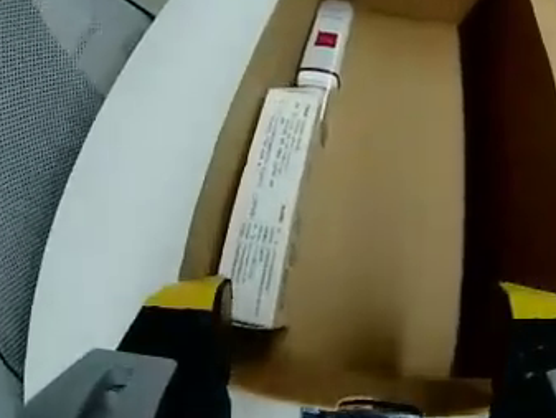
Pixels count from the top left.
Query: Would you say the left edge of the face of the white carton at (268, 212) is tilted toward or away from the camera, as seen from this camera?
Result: Away from the camera
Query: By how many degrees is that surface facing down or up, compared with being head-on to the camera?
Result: 18 deg up
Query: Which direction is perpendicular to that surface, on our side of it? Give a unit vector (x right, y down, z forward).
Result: x=-0.15, y=-0.31, z=-0.94
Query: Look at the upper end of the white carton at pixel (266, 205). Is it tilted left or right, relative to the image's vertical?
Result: Right
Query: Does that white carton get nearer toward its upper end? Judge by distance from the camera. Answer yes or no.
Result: No
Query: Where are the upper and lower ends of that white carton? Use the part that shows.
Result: (294, 85) and (245, 325)
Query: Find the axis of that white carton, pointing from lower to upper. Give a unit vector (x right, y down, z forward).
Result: x=0.19, y=-0.94, z=0.28
